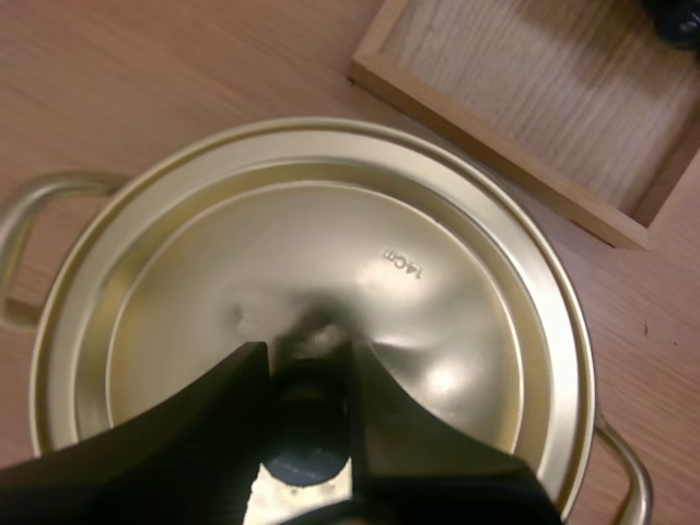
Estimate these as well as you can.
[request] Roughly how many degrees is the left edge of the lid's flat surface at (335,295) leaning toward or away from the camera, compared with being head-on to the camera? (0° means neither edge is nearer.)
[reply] Away from the camera by 2°.
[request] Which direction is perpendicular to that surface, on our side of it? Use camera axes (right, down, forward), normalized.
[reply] (0.00, 0.06, -1.00)
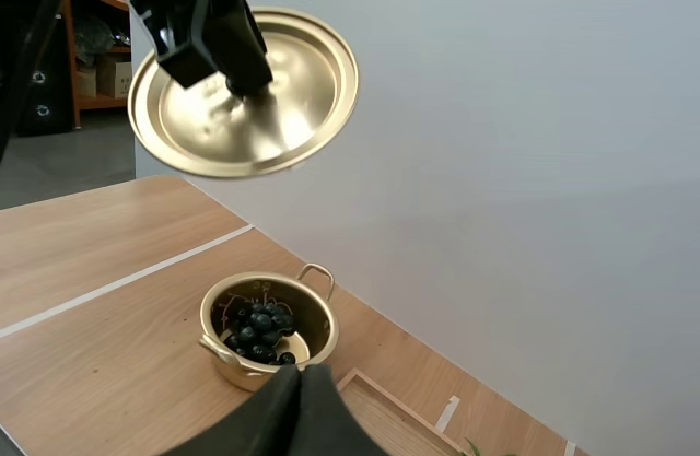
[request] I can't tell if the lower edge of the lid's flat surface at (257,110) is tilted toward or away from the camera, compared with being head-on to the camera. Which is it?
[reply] Toward the camera.
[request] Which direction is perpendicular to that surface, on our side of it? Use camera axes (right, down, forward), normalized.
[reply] (-0.03, -0.46, -0.89)
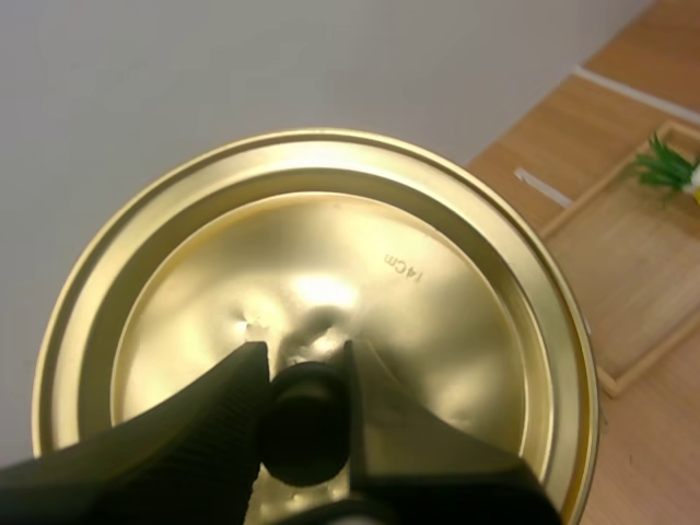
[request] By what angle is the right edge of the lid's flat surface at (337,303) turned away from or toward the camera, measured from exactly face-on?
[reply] 0°.
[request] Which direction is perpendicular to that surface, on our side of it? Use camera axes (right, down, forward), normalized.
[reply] (0.03, -0.05, -1.00)
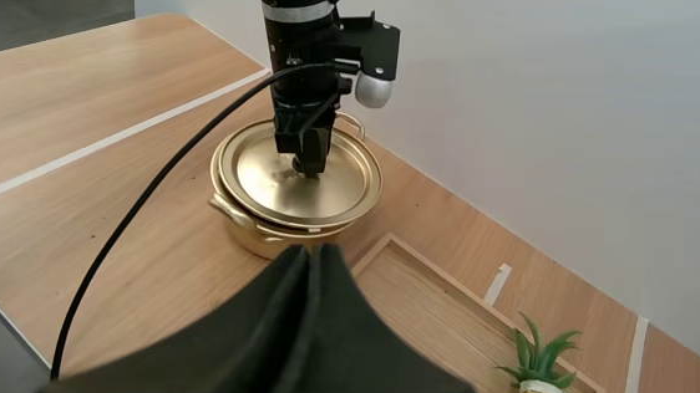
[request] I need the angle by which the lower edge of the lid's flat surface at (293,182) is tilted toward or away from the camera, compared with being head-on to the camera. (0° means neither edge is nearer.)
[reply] Toward the camera by 46°.
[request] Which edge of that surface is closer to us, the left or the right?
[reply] The left edge.
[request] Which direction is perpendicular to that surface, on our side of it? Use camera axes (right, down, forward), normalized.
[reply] (0.23, -0.69, -0.69)
